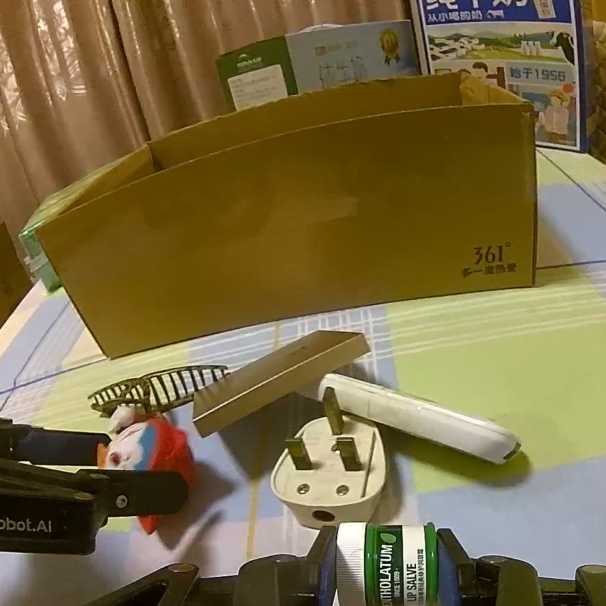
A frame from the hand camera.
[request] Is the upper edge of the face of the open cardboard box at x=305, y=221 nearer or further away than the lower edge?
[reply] nearer
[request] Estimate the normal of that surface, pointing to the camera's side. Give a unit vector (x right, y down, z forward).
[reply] [-0.10, 0.57, -0.82]
